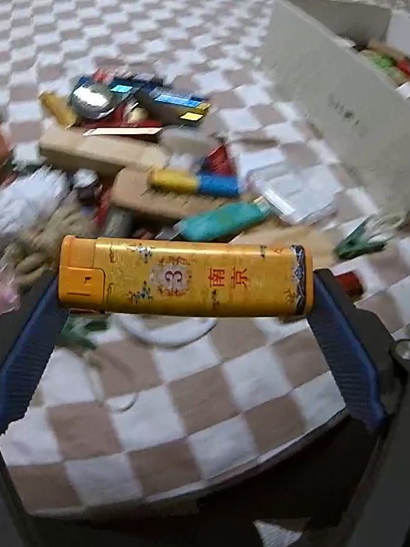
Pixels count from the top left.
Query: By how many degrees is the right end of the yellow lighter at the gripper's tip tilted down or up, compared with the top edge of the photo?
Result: down by 3°
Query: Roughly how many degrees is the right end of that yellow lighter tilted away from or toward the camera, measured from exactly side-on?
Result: away by 3°
